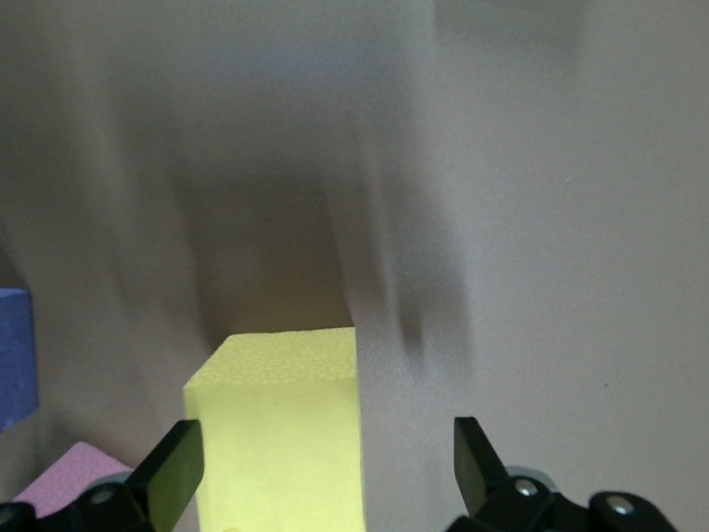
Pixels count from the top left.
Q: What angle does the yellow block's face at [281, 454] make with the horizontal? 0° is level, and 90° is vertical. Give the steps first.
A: Normal (right, down, forward): x=0.01, y=0.12, z=-0.99
Up: x=0.01, y=0.14, z=-0.99
Result: 2 degrees
